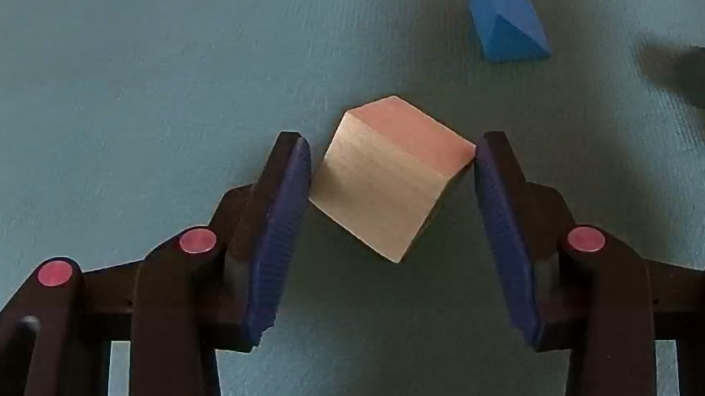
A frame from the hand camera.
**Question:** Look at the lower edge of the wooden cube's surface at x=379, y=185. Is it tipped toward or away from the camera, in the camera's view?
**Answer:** away

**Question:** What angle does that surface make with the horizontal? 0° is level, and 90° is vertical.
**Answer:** 49 deg

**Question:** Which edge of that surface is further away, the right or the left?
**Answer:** left

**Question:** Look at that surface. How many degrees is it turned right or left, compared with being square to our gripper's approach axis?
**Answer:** left by 25 deg

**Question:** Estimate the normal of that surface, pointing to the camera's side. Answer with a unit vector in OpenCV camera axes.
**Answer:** (-0.47, 0.31, -0.82)

